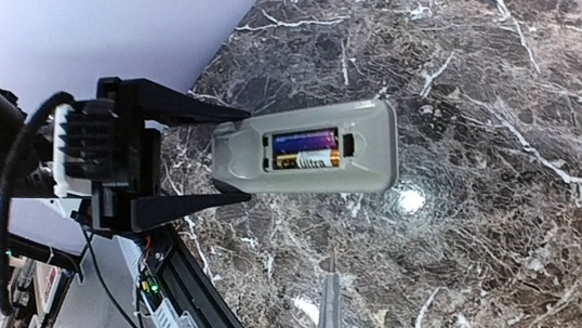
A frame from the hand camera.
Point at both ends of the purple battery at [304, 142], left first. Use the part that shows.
[272, 145] and [336, 138]
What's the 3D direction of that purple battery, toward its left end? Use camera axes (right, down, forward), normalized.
[-0.81, 0.07, 0.59]
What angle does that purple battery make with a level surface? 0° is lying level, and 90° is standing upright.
2 degrees
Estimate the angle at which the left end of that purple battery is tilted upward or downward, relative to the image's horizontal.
downward by 7 degrees
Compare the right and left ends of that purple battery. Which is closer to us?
the right end
